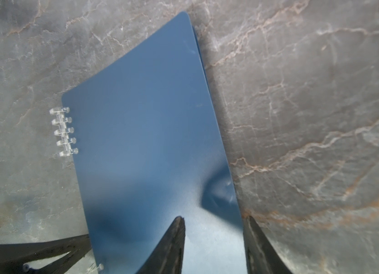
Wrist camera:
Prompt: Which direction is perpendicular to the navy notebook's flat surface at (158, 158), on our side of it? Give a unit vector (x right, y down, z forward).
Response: x=-0.48, y=0.08, z=-0.88

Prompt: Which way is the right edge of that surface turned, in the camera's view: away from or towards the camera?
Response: towards the camera

